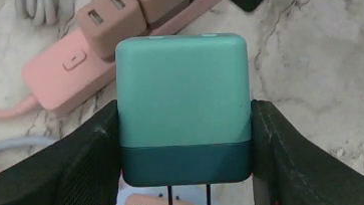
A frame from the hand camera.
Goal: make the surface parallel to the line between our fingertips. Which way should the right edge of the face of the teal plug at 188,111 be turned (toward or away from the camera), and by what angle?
turn it toward the camera by 1 deg
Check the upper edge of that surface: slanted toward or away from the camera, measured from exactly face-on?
toward
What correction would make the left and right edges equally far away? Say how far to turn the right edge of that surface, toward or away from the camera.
turn it away from the camera by 1 deg
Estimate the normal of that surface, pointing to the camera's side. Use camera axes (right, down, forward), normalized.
[-0.03, 0.13, -0.99]
